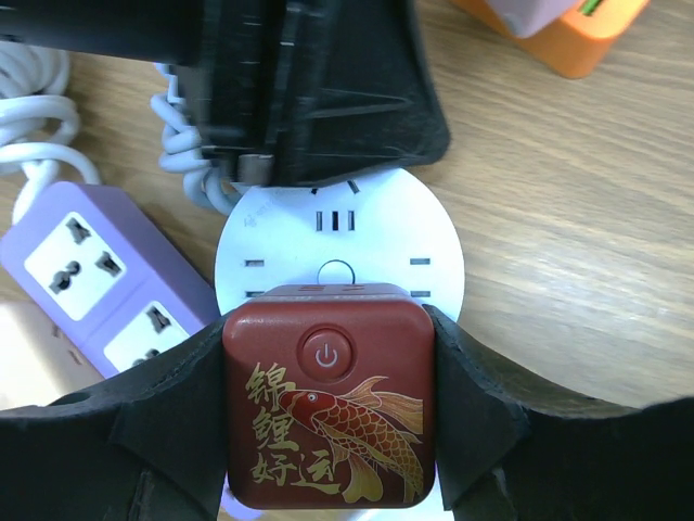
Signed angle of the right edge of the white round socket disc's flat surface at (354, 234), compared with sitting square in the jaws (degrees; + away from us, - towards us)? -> -3
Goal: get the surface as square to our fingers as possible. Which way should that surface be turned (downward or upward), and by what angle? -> turn it 45 degrees down
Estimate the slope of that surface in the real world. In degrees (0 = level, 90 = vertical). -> 9 degrees
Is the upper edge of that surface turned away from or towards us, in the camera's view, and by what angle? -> 2 degrees towards
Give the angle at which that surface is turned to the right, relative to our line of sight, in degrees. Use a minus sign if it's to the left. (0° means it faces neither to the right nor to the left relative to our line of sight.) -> -2
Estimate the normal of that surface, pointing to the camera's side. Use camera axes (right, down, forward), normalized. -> (-0.06, 0.09, -0.99)
